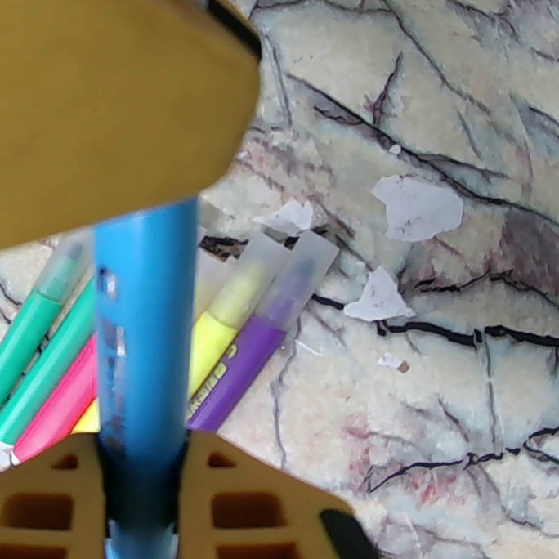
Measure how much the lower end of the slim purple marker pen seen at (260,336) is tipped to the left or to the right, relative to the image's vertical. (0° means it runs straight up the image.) left by 34 degrees
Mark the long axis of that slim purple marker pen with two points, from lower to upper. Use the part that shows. (192,429) and (322,238)
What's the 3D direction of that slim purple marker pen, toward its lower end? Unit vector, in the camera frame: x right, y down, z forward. (-0.53, 0.85, 0.04)
